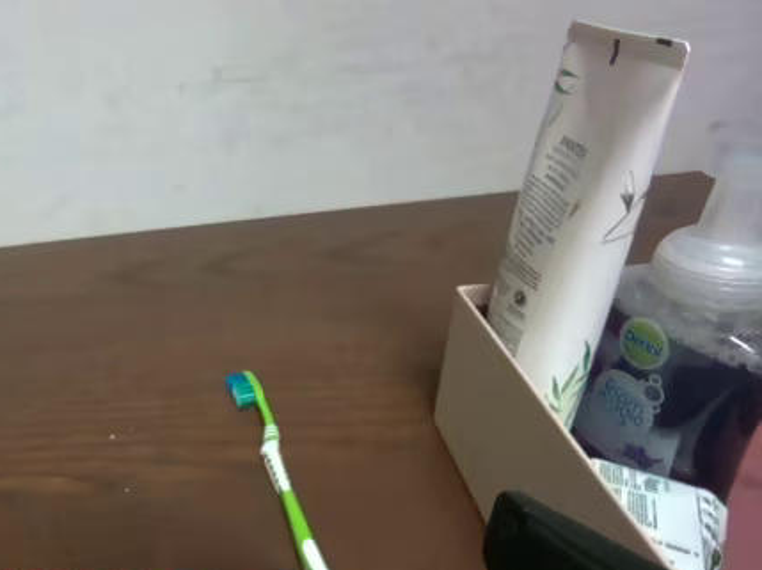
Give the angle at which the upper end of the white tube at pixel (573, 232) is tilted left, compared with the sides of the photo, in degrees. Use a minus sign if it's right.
-16
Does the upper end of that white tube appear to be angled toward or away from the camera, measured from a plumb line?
Away from the camera
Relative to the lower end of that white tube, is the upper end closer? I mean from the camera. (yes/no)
Yes
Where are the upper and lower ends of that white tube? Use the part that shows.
(634, 20) and (521, 412)
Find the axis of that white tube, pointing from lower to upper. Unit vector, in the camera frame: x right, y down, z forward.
(0.14, -0.94, -0.32)
